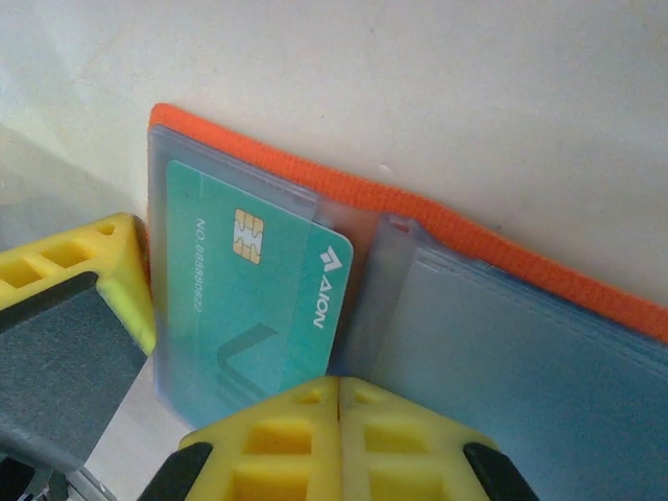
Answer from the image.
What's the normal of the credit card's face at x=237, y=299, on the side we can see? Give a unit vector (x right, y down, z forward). (-0.51, 0.29, -0.81)
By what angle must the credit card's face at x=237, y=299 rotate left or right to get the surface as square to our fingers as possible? turn it 31 degrees right
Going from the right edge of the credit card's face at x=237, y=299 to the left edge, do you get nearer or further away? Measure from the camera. further away
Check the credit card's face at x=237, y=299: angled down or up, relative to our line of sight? down
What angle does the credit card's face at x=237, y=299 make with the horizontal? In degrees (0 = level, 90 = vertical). 2 degrees
